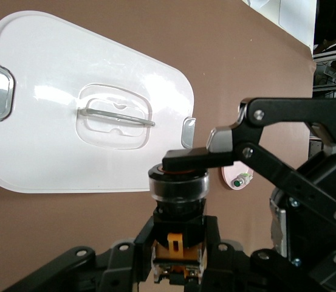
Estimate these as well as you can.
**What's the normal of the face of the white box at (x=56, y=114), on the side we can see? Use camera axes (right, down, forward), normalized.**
[0.60, 0.07, -0.80]

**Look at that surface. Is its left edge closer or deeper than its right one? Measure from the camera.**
Closer.

